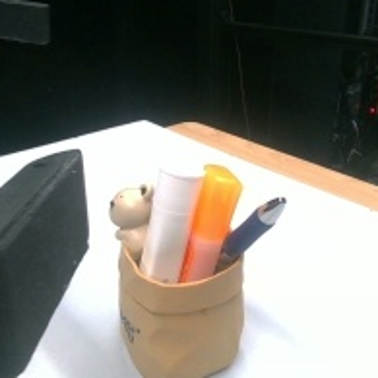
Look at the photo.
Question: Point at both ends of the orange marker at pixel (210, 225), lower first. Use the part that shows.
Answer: (192, 286) and (227, 167)

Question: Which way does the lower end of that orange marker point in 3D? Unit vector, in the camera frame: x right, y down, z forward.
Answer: (-0.25, 0.91, 0.32)

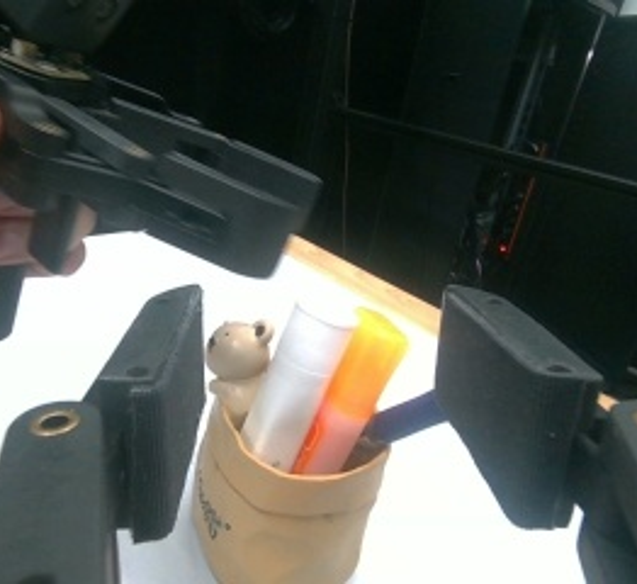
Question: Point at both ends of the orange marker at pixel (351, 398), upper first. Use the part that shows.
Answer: (390, 318) and (311, 481)

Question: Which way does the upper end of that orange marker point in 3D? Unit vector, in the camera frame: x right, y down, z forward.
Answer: (0.38, -0.89, -0.24)

